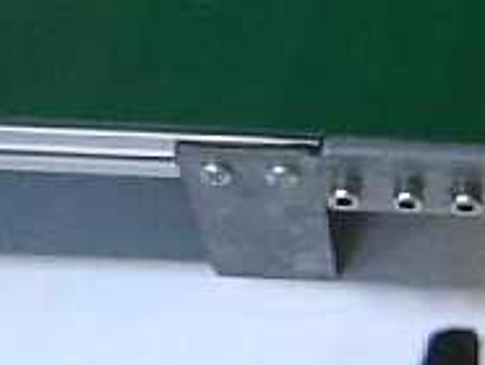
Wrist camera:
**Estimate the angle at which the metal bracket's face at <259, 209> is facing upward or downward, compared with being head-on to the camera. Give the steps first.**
Normal (right, down, forward): [-0.15, 0.88, -0.46]
Result: 63 degrees downward

